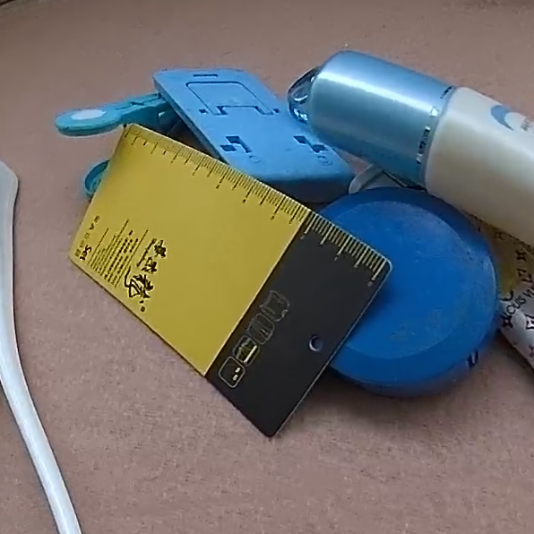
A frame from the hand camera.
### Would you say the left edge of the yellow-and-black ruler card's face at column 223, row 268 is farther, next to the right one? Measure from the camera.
yep

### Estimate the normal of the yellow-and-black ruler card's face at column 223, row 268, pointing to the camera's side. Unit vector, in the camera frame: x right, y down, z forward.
x=-0.49, y=-0.25, z=-0.83

